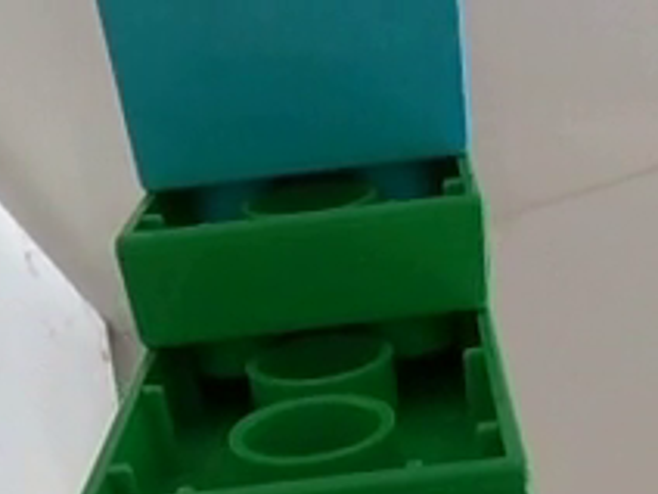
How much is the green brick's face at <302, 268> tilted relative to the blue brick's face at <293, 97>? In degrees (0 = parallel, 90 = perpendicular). 4 degrees
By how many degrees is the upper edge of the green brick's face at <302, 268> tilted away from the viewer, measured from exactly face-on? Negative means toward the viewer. -14
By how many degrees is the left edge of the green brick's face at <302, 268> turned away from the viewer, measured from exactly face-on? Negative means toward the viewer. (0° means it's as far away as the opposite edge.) 3
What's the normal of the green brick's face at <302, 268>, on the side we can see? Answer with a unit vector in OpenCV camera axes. (-0.04, 0.22, -0.97)
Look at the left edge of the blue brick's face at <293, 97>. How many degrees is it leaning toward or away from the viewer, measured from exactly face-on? Away by 2 degrees
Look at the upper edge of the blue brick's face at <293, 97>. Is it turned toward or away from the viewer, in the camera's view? Toward
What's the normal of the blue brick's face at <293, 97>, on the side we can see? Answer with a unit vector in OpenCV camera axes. (-0.01, 0.29, -0.96)
